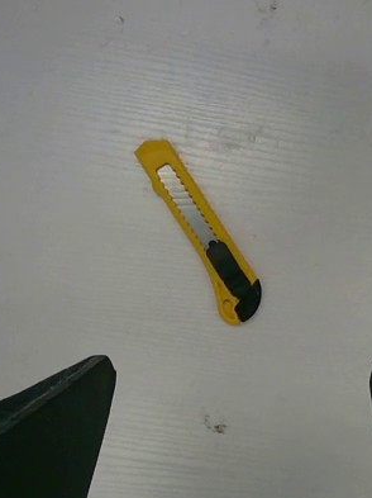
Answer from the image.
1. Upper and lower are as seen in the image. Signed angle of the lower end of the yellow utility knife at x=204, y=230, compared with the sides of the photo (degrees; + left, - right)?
-31
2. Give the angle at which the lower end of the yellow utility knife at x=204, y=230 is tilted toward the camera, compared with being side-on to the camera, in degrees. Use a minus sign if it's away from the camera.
10
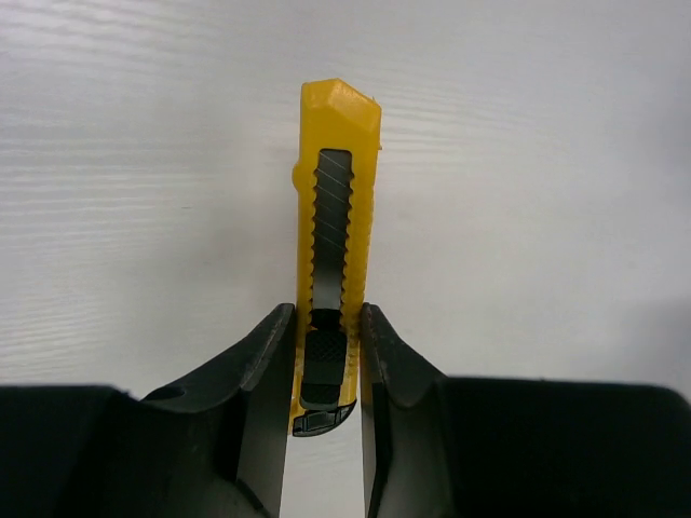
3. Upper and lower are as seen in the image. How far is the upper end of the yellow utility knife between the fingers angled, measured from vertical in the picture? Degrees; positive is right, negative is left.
3
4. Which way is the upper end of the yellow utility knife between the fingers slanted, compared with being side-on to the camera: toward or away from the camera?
toward
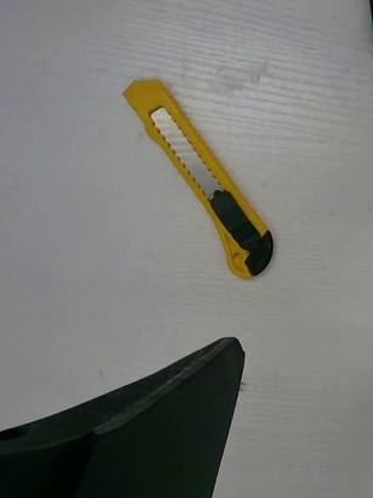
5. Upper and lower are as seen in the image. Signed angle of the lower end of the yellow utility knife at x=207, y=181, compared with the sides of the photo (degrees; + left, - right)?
-36
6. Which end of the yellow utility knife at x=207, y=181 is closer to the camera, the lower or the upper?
lower
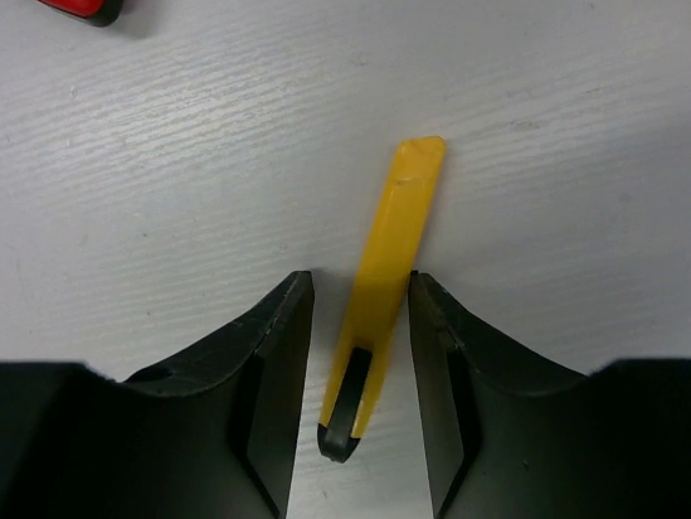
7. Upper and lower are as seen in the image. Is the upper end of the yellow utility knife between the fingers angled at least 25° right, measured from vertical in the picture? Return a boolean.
false
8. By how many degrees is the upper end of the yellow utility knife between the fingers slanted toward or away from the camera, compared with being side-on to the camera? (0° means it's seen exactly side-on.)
toward by 13°
